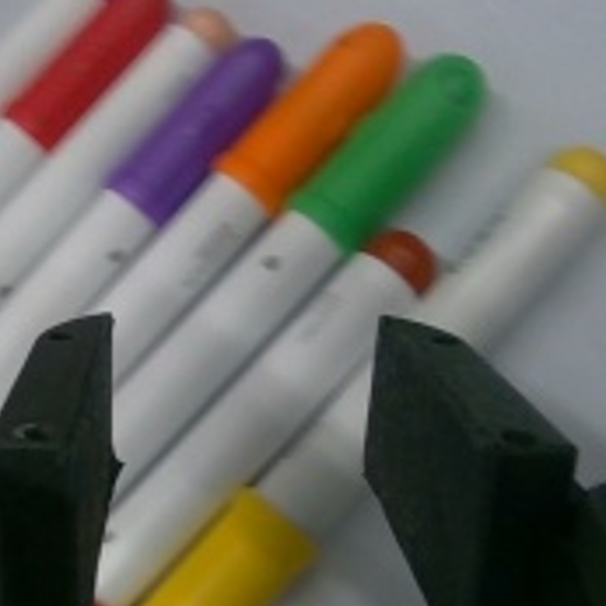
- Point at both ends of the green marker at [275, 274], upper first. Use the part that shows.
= [475, 65] and [93, 465]
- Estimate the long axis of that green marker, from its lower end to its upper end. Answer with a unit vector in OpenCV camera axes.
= x=0.67, y=-0.72, z=0.18
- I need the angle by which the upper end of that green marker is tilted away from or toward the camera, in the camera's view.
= away from the camera by 12 degrees
